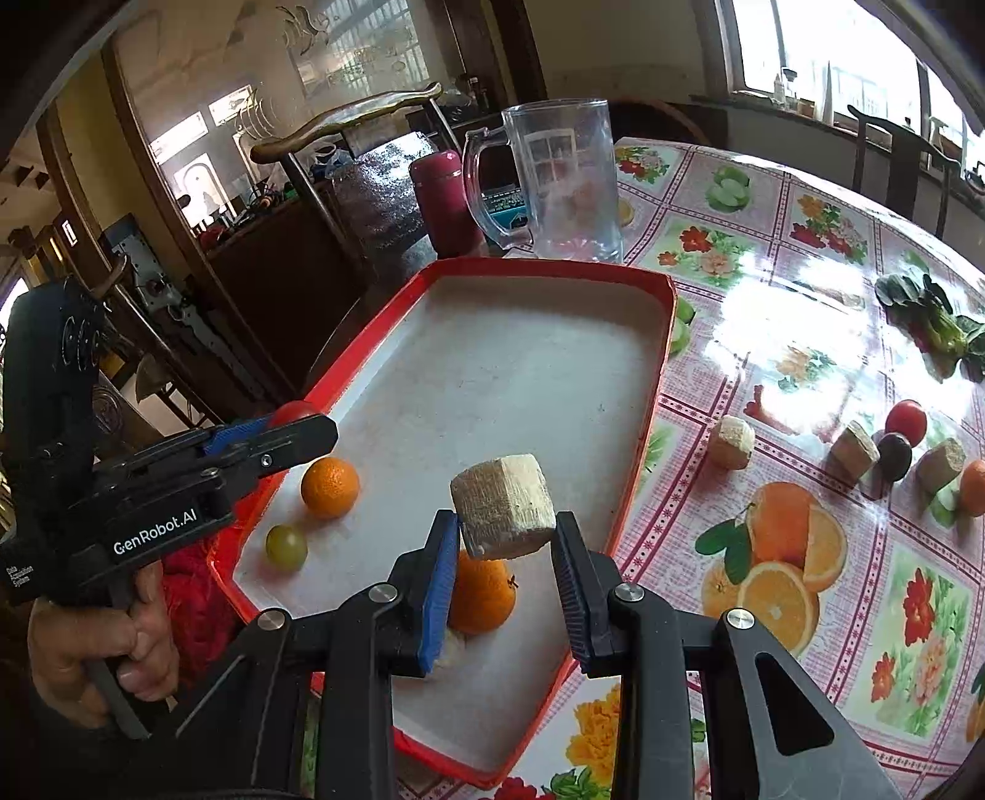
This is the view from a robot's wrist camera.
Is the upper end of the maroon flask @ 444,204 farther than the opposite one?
No
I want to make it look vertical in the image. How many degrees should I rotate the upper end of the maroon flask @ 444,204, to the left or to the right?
Turn it 15° to the right
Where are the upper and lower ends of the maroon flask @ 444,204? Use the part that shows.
430,153 and 458,256
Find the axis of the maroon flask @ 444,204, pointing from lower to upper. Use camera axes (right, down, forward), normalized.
(-0.21, -0.75, -0.63)
